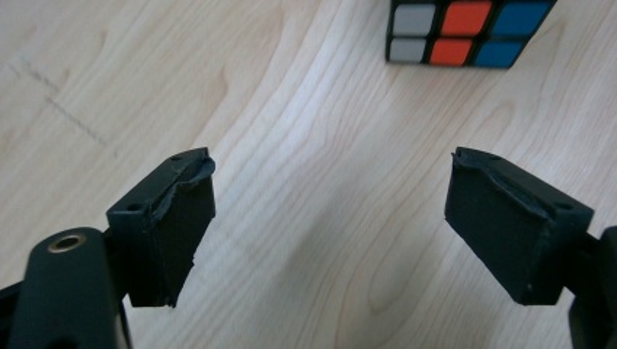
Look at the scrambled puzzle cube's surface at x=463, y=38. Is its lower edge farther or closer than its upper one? farther
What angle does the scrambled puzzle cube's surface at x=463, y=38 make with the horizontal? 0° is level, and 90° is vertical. 87 deg
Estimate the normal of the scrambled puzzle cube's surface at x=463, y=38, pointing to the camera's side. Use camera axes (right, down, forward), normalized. [-0.20, 0.91, -0.35]
